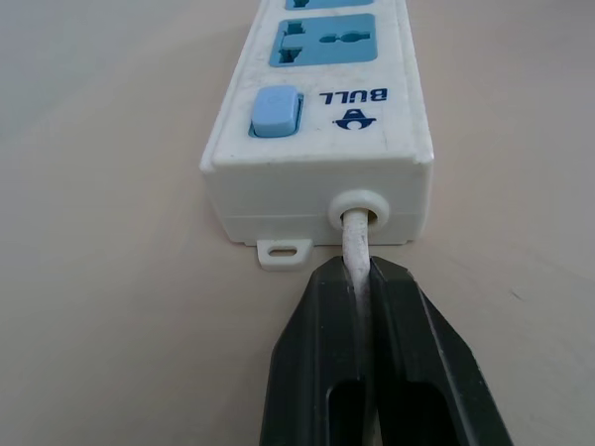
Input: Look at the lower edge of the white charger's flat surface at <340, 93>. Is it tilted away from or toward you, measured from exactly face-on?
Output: toward
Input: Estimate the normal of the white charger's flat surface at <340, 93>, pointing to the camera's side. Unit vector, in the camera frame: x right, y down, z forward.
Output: [-0.14, -0.64, -0.76]
